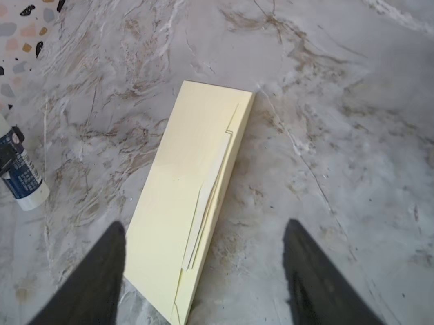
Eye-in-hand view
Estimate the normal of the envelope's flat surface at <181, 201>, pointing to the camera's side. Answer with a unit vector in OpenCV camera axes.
(-0.53, -0.20, -0.82)
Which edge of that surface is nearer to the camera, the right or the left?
The right edge.
